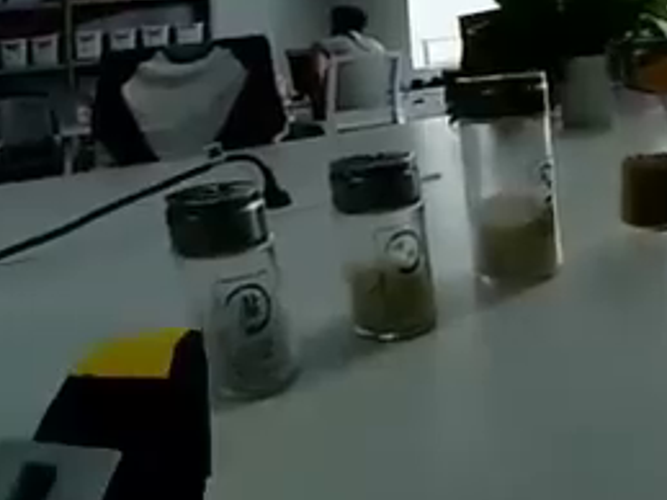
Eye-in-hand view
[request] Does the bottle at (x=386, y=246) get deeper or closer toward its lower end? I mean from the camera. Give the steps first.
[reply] Ends: lower (x=403, y=339); upper (x=372, y=153)
Axis, upper to lower (right, down, forward): x=0.16, y=0.95, z=0.25
Result: Deeper.
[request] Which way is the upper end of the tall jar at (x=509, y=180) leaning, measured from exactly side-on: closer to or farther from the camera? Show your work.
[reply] Ends: upper (x=497, y=74); lower (x=521, y=286)
Axis, lower to upper (right, down, forward): x=-0.18, y=-0.94, z=-0.30
Result: Closer.
